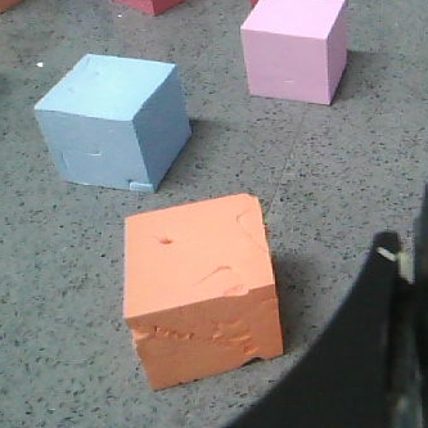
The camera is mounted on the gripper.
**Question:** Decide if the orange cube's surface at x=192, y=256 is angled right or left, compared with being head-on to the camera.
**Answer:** left

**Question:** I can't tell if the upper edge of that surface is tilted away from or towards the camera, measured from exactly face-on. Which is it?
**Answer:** away

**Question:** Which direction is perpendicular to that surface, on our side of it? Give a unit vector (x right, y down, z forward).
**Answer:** [-0.13, -0.68, -0.72]

